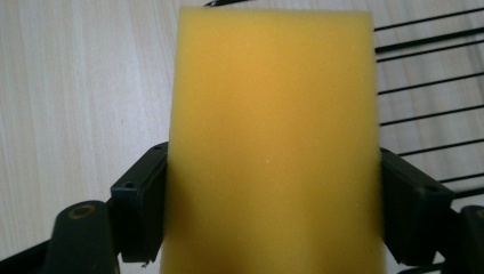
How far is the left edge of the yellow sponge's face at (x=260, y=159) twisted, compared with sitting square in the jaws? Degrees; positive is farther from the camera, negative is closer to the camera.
-1
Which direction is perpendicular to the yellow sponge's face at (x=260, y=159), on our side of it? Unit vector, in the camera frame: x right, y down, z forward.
[0.02, -0.03, -1.00]
